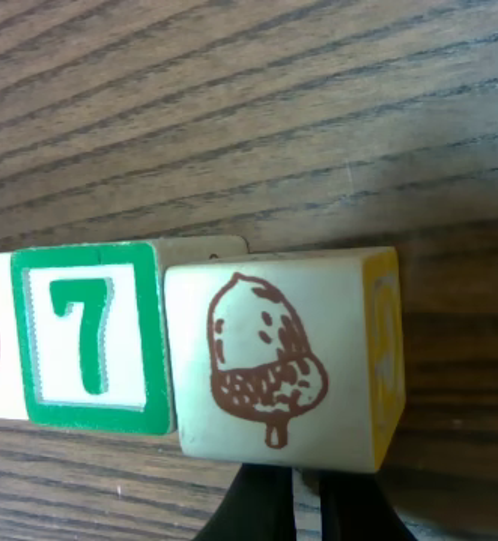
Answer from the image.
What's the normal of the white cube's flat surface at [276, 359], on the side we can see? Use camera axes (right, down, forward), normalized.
[-0.41, 0.08, -0.91]
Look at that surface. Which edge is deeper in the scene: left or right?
The left edge
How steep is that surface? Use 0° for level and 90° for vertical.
2 degrees
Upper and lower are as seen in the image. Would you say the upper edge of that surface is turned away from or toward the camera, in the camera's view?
Toward the camera
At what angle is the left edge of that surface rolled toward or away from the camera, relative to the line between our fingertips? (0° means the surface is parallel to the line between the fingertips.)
16 degrees away from the camera
